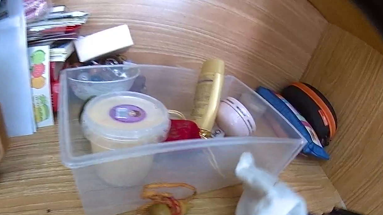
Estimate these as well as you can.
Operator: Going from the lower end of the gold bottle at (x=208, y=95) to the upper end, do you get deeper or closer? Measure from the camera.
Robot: deeper
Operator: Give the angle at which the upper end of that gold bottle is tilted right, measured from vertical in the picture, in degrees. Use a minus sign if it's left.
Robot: 12
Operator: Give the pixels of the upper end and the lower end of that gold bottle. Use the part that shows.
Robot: (x=215, y=58) and (x=200, y=133)
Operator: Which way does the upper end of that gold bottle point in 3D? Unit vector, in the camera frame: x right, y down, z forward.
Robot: x=0.22, y=-0.96, z=0.19
